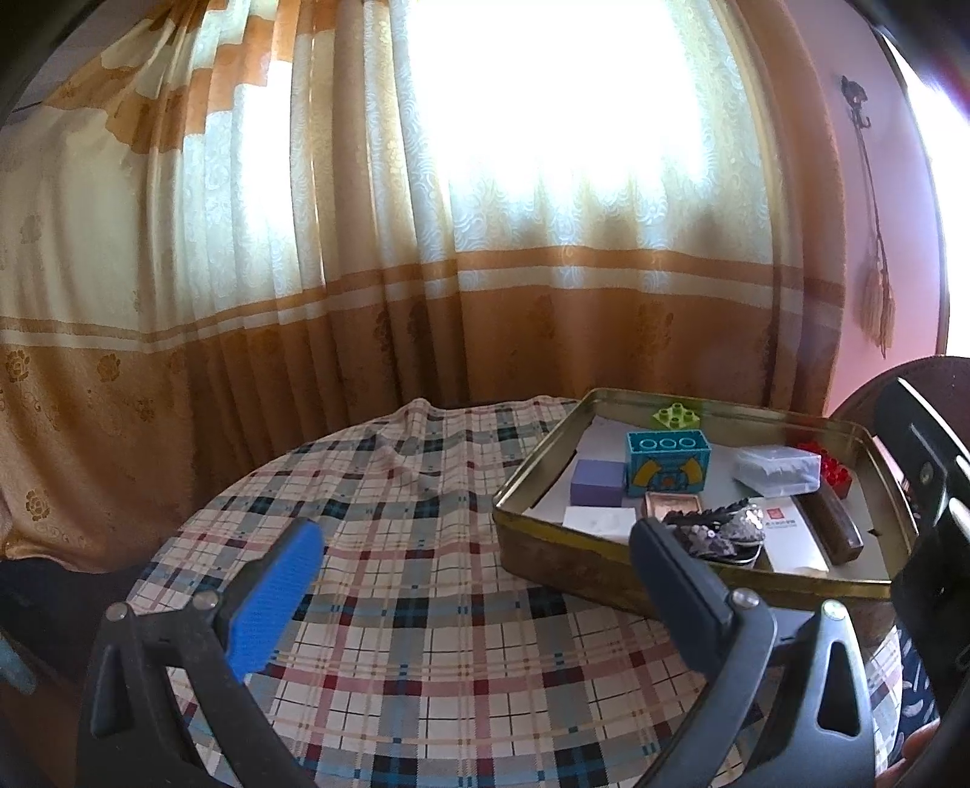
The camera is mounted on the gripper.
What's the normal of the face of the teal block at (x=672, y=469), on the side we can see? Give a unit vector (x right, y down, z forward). (-0.21, 0.38, -0.90)
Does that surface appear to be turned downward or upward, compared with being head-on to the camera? down
